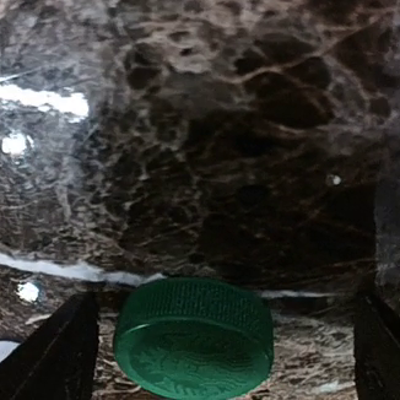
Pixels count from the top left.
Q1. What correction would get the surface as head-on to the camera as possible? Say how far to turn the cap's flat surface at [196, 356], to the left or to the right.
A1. Turn it right by 8 deg

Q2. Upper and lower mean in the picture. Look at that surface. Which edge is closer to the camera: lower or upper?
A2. Upper

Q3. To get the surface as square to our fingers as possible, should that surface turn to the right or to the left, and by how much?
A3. Turn it right by 2 deg

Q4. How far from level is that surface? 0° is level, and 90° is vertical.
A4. 5 deg

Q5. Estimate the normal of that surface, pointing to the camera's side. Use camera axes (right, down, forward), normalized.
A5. [-0.09, 0.50, -0.86]

